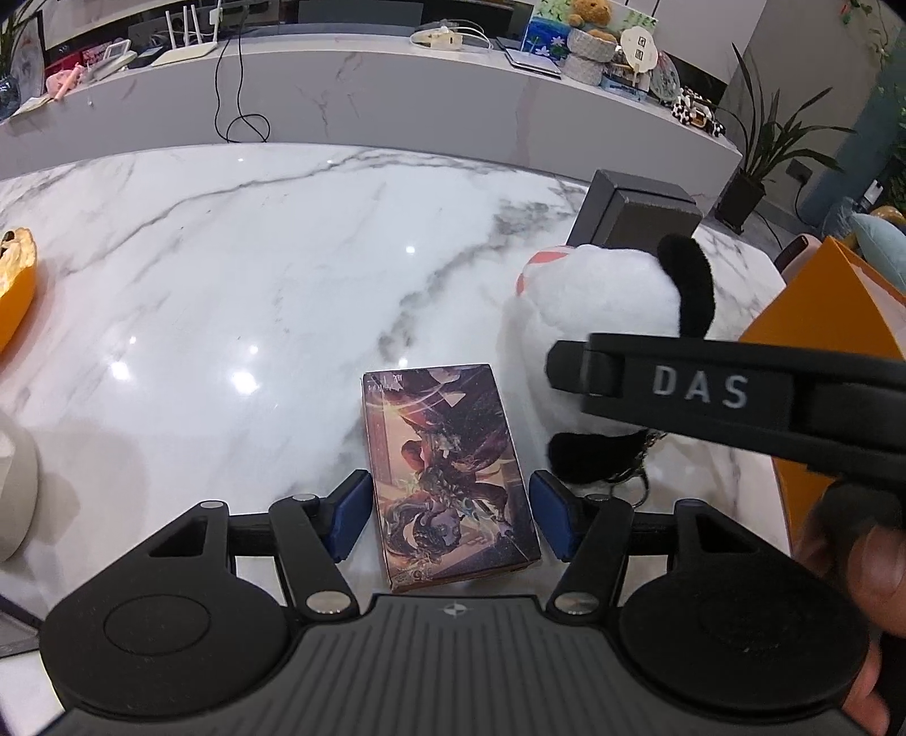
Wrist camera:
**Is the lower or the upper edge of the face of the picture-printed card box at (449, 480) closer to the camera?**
The lower edge

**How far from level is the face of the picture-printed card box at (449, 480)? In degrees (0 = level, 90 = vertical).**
5 deg

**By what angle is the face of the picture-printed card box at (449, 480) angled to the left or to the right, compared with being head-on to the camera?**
5 deg to the right

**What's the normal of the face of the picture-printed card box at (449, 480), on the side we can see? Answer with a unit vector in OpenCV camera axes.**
[0.10, -0.56, -0.82]

